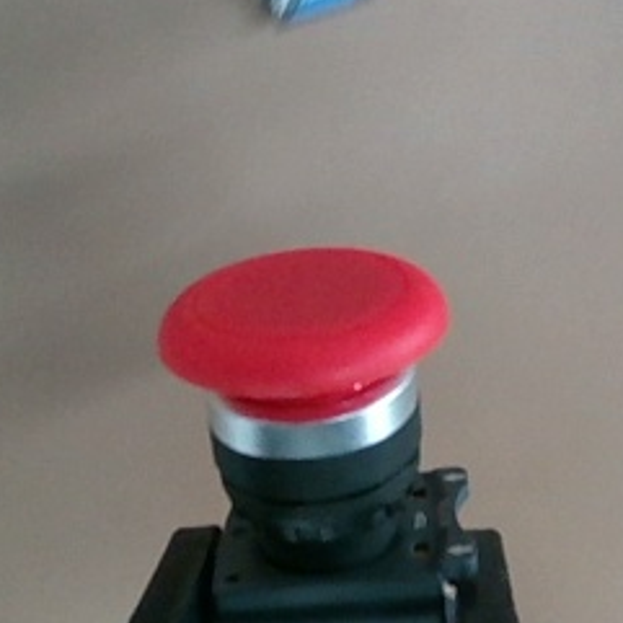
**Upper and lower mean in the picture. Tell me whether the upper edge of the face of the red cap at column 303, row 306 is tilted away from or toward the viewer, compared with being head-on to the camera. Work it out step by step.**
Normal (right, down, forward): (-0.09, -0.88, -0.46)
Result: Away from the viewer.

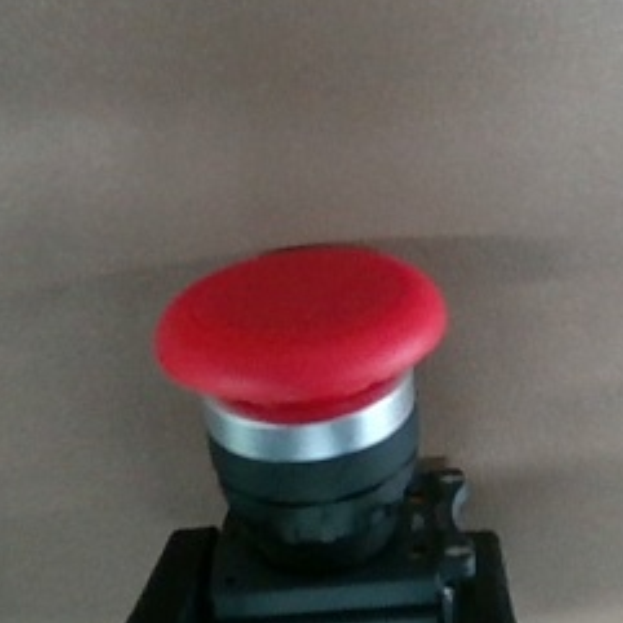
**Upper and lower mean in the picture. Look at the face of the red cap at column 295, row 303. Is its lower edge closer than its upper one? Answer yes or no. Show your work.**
Normal (right, down, forward): (-0.08, -0.82, -0.56)
Result: Yes.

